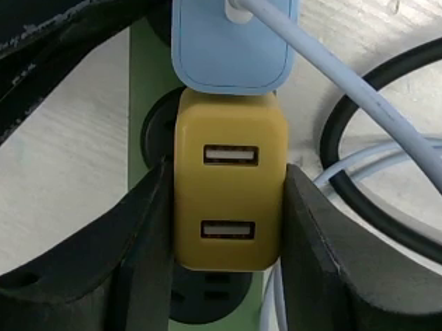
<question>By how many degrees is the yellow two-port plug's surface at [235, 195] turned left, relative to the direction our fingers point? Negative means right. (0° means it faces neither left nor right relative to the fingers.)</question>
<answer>-2</answer>
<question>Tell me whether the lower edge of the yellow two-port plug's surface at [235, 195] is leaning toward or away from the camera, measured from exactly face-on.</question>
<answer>away from the camera</answer>
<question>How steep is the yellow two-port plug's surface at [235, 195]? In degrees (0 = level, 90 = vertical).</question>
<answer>4°</answer>
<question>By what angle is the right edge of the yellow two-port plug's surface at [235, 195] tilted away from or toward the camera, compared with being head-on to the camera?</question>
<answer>2° away from the camera</answer>
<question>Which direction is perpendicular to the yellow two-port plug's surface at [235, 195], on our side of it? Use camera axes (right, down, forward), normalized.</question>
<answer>[0.01, 0.31, -0.95]</answer>
